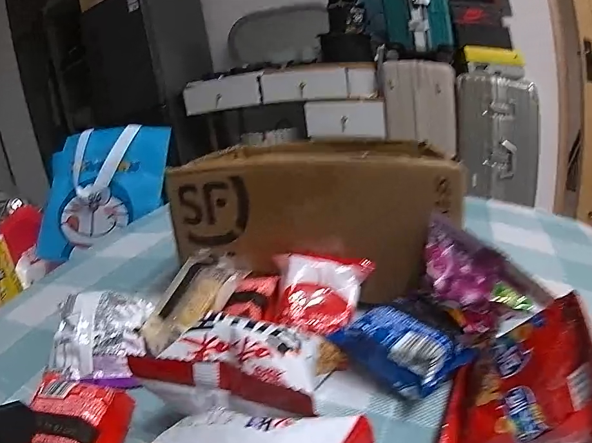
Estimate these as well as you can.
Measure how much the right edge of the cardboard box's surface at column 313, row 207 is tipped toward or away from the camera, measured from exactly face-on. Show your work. Normal (right, down, forward): x=-0.22, y=0.31, z=-0.92
Result: toward by 11 degrees
